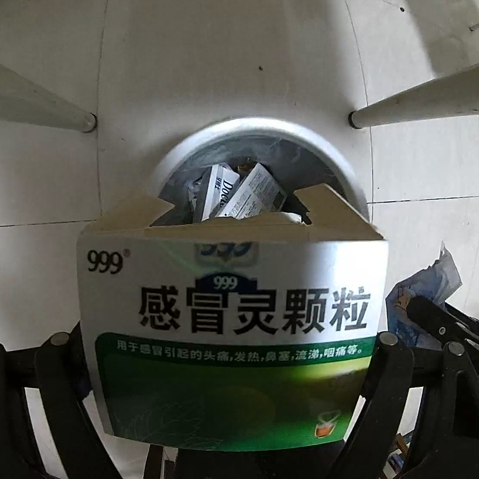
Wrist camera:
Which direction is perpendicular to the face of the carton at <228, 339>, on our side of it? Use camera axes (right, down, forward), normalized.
[0.02, 0.06, -1.00]
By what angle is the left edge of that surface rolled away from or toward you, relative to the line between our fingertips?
4° away from me.
